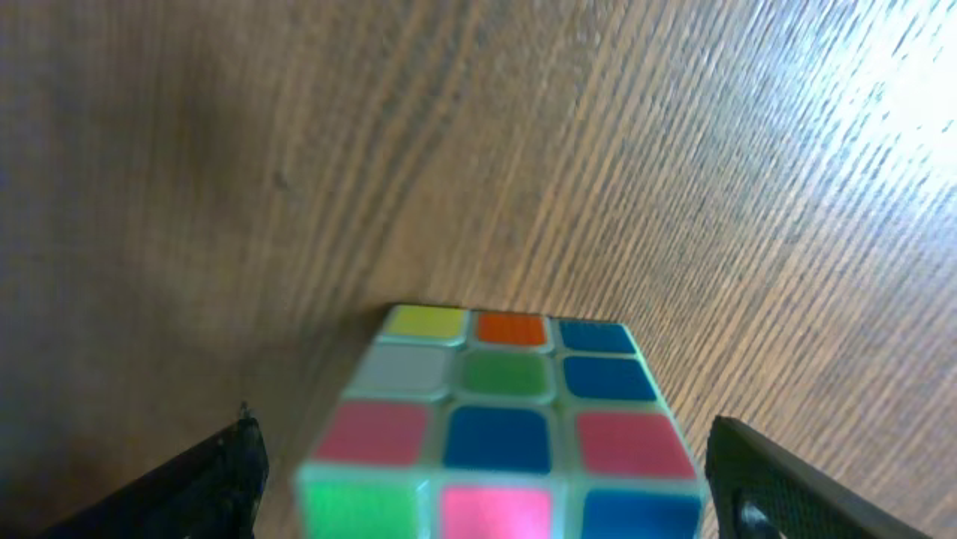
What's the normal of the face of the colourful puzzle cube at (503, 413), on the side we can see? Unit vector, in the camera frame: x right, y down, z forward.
[0.03, -0.95, -0.32]

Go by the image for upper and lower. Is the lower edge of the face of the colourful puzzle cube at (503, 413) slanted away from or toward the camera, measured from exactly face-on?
Toward.

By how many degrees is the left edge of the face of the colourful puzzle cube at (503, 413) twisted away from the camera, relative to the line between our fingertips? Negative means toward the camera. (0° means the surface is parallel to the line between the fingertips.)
-1

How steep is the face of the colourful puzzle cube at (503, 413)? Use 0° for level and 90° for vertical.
89°.

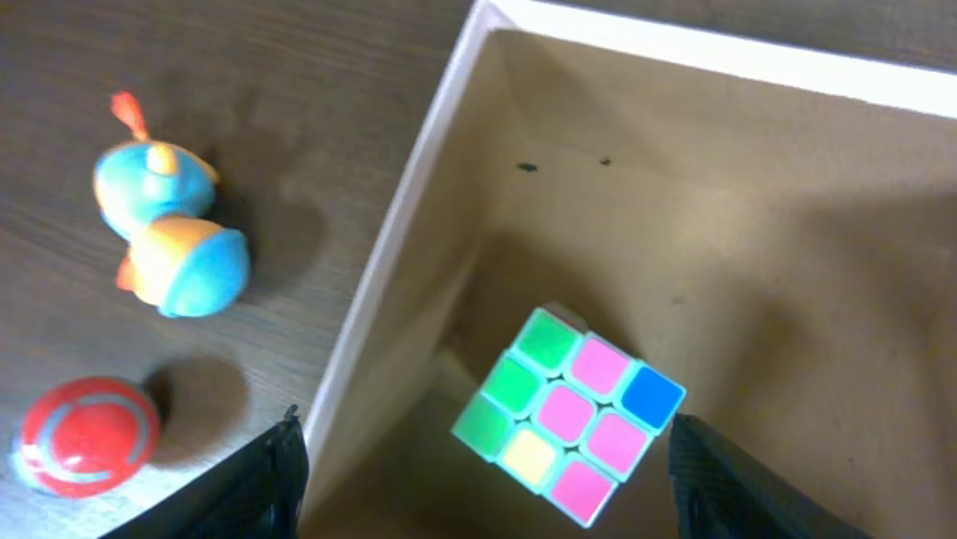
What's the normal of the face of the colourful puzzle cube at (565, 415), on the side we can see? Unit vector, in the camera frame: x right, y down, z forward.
[-0.20, -0.14, -0.97]

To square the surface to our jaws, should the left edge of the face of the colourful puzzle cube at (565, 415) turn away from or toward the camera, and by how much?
Turn it 12° toward the camera.

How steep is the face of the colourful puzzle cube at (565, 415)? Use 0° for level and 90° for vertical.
3°.

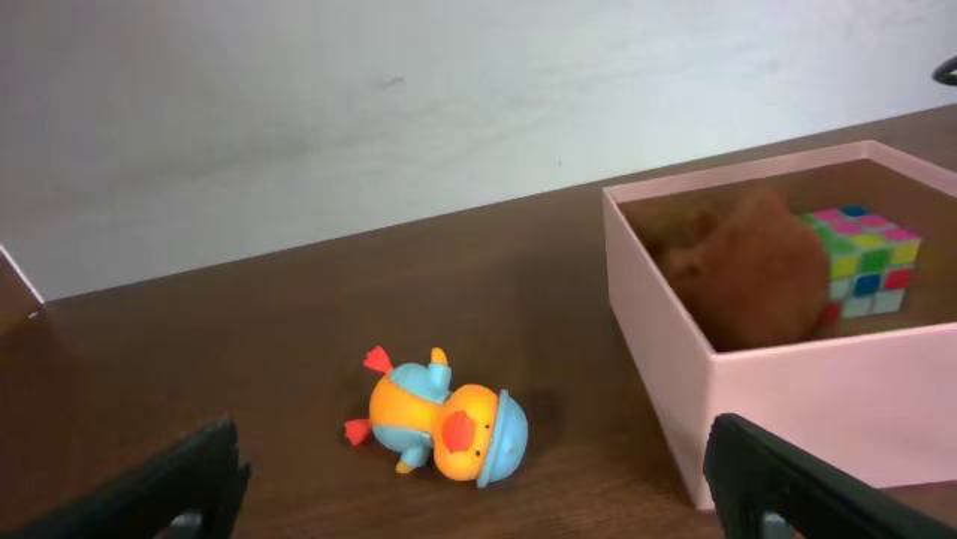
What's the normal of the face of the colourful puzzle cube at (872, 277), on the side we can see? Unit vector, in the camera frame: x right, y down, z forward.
[0.01, 0.51, -0.86]

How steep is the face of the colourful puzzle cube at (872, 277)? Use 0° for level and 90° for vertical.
90°.

